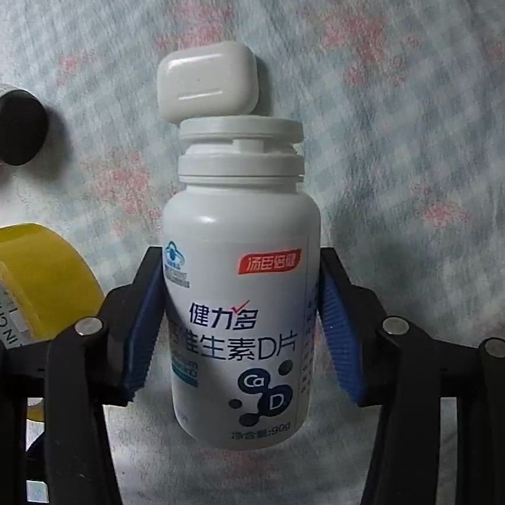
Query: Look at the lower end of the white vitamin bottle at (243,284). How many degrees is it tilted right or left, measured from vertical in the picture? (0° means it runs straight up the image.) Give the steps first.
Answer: Ends: lower (247,449); upper (238,115)
Result: Right by 2°
